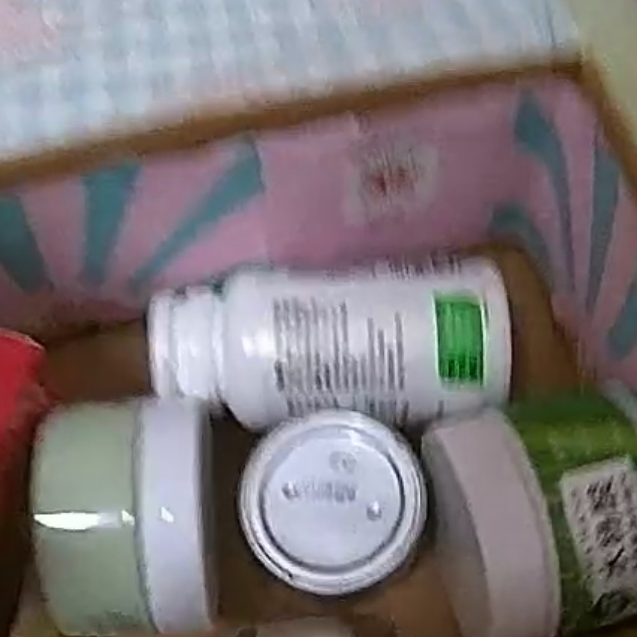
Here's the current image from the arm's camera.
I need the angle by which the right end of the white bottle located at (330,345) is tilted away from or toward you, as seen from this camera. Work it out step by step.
Ends: right (514,339); left (146,353)
Axis, left to right (right, down, forward): x=0.99, y=-0.04, z=-0.11
Result: toward me by 6 deg
